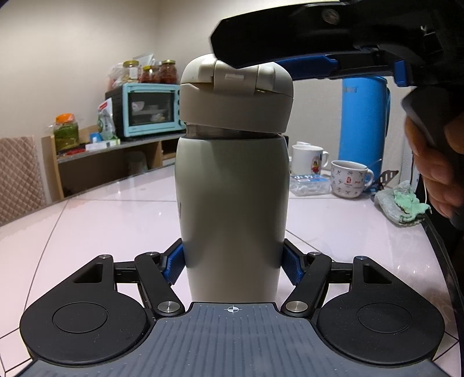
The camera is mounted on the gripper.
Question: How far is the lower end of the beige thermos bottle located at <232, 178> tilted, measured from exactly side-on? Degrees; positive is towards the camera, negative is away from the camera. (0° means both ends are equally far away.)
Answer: -17

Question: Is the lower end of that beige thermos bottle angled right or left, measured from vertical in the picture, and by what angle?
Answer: 2 degrees left

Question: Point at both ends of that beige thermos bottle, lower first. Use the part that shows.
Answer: <227, 302> and <238, 54>

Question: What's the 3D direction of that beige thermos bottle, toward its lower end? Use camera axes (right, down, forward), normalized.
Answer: [-0.04, 0.97, 0.25]

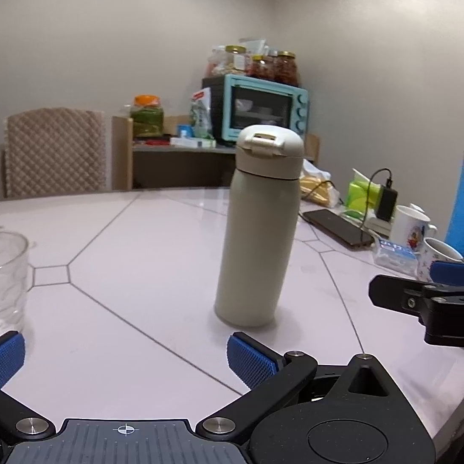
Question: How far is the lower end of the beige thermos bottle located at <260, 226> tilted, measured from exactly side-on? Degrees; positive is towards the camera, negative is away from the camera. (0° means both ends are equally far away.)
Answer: -21

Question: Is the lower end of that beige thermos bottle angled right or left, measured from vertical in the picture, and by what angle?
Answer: 9 degrees left

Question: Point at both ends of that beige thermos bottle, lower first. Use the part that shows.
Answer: <240, 326> and <272, 125>

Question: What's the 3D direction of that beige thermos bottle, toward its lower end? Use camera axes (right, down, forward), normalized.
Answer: [-0.13, 0.93, 0.35]

